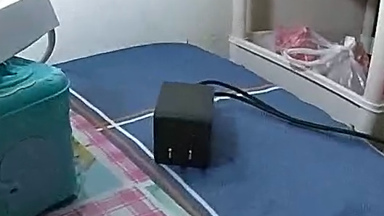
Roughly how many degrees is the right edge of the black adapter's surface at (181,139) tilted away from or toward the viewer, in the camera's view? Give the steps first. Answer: Normal (right, down, forward): [-0.05, 0.37, -0.93]
Result: 4 deg toward the viewer
